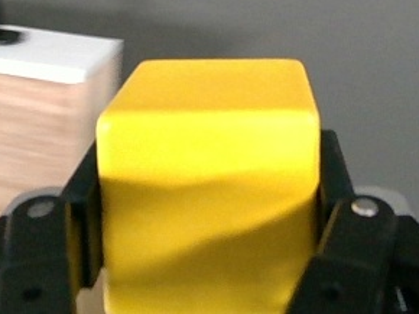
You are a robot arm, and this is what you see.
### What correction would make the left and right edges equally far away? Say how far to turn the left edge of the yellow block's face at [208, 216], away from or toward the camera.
Turn it 3° toward the camera

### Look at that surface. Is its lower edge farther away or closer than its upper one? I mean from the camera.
Farther away

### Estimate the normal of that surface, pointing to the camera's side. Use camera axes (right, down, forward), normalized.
x=-0.05, y=0.40, z=-0.91

